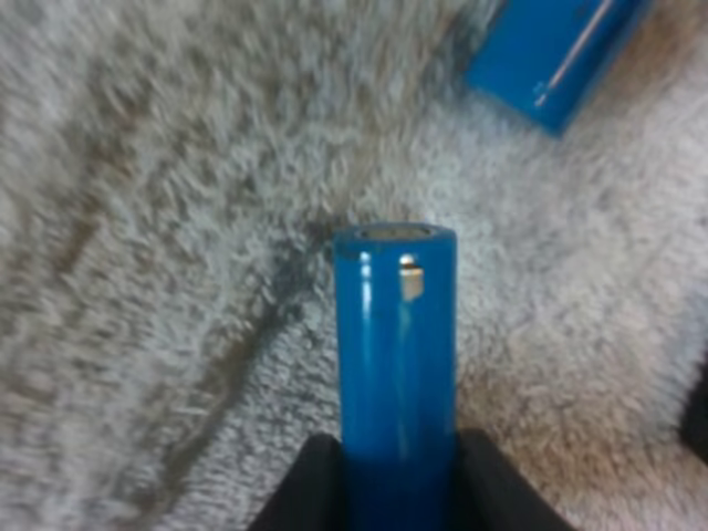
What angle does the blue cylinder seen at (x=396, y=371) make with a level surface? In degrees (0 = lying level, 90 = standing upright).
4°
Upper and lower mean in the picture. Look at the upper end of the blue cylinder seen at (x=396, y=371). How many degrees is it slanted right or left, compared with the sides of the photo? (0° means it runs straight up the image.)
2° left
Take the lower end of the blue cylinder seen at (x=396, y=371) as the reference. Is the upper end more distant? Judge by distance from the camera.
no
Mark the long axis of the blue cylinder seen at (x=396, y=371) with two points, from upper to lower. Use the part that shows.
(x=391, y=224) and (x=402, y=530)
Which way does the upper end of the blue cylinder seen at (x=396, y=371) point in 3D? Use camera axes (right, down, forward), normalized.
(-0.05, -0.98, -0.19)
